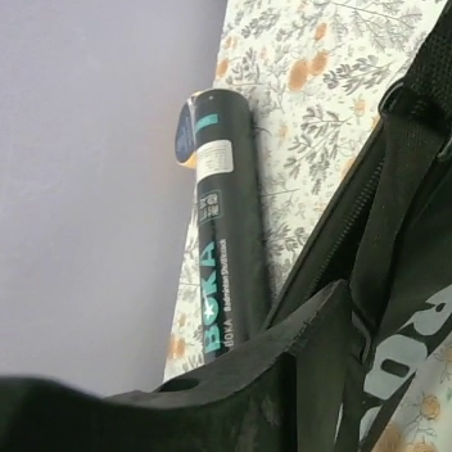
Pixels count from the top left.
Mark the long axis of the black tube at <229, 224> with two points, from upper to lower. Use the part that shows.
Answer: <219, 89> and <239, 356>
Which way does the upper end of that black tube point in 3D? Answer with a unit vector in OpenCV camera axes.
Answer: x=-0.06, y=-0.90, z=0.43
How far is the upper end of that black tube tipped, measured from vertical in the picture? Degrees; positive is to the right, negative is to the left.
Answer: -4
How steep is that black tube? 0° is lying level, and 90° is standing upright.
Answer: 1°
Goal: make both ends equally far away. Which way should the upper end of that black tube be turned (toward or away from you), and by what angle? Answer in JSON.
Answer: {"turn": "toward", "degrees": 28}
